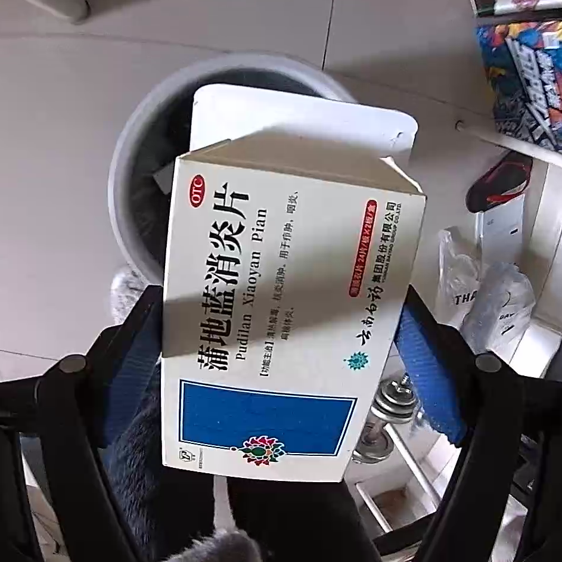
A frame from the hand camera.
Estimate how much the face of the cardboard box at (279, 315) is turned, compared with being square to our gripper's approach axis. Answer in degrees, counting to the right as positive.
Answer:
-2
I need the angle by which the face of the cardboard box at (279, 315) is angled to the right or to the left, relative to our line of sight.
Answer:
To the left by 1°.
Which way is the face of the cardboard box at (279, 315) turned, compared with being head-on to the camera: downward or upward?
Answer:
Downward.
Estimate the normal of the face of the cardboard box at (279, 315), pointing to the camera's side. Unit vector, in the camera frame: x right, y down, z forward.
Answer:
[-0.01, 0.33, -0.94]
